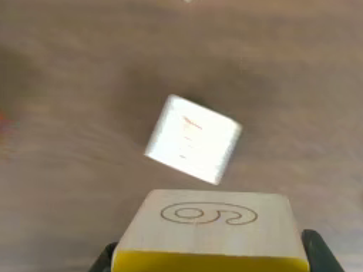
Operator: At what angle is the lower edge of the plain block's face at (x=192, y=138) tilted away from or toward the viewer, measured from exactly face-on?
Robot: 1 degree toward
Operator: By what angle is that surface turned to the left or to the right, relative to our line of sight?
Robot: 2 degrees right
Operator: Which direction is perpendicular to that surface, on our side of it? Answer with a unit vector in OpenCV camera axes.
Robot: x=0.01, y=-0.02, z=-1.00
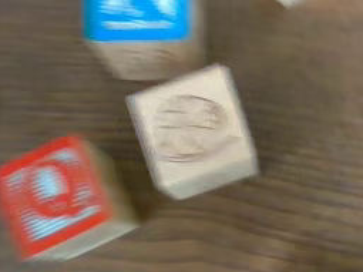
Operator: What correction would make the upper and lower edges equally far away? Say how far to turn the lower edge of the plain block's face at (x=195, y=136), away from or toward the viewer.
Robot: Turn it 12 degrees away from the viewer
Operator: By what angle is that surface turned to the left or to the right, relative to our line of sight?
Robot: 8 degrees left
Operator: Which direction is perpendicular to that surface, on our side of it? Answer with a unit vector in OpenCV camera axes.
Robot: x=-0.17, y=-0.20, z=-0.97
